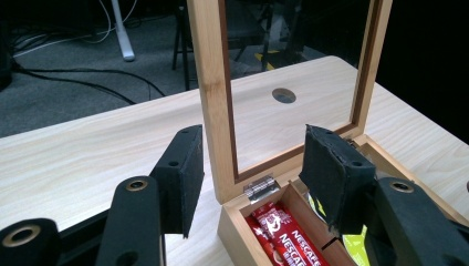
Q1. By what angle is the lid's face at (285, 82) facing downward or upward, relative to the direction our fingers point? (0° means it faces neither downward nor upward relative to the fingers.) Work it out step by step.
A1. Normal (right, down, forward): (0.55, 0.35, -0.75)
Fingers: (0.00, -0.30, 0.95)
Result: 8 deg downward

